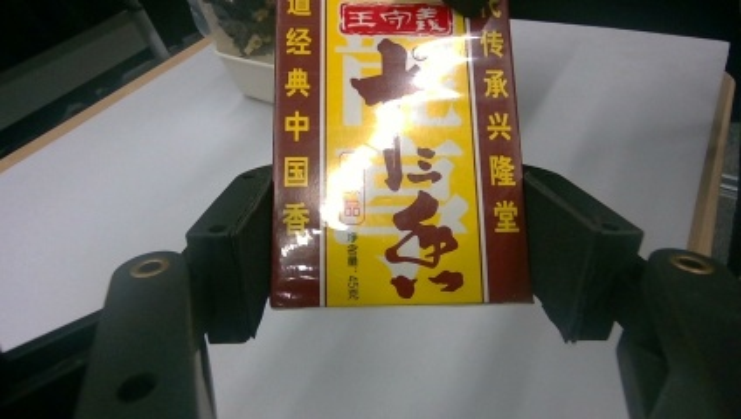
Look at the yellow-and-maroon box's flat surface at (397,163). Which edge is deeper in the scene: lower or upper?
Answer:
the upper edge
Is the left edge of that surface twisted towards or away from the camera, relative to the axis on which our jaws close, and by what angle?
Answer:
2° towards the camera
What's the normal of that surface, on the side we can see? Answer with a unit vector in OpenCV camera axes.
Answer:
[0.04, -0.16, -0.99]
